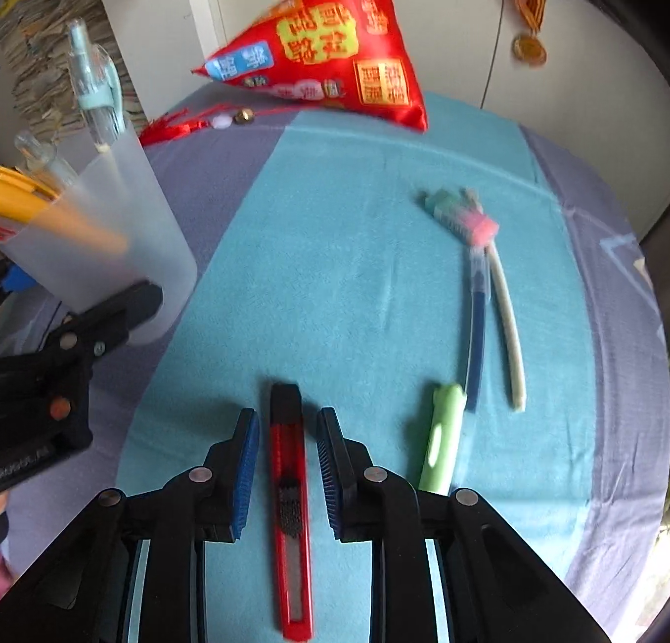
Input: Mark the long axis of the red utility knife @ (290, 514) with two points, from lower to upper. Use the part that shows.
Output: (298, 641) and (284, 383)
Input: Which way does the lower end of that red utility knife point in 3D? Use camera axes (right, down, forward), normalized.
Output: [0.11, 0.92, -0.38]
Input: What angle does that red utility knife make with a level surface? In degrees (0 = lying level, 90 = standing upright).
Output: 3 deg
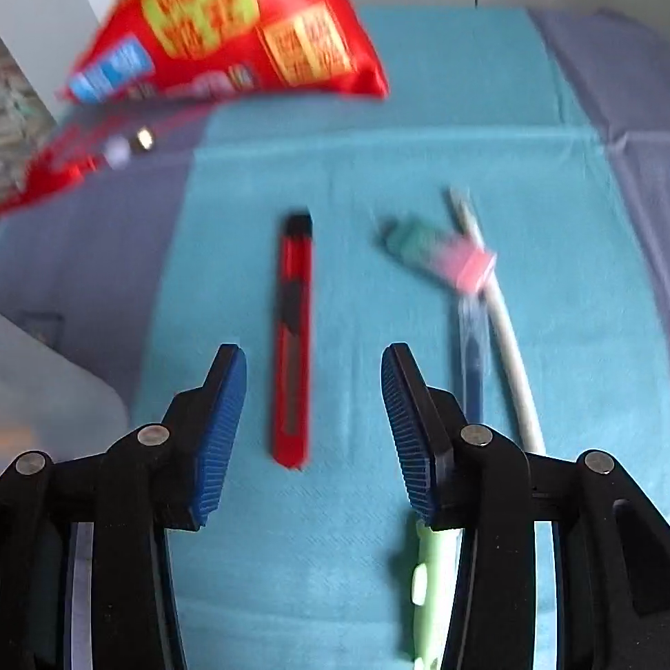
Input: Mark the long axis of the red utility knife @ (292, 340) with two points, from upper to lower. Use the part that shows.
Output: (296, 211) and (290, 469)
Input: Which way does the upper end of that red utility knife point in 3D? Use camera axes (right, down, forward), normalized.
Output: [-0.02, -0.94, 0.34]
